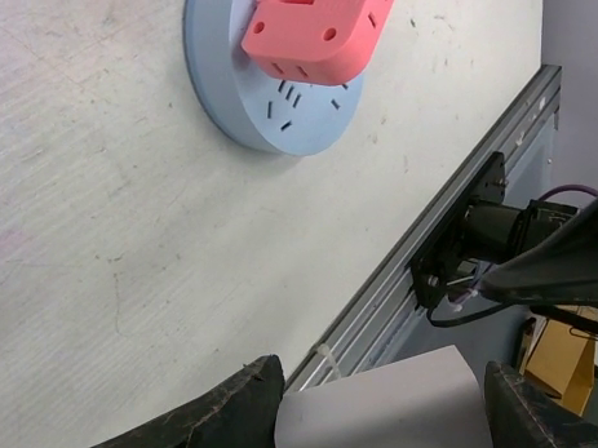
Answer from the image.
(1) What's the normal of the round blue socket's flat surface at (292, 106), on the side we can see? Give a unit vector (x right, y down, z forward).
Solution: (0.74, 0.21, -0.64)
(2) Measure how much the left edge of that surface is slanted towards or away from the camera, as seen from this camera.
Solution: towards the camera by 48°
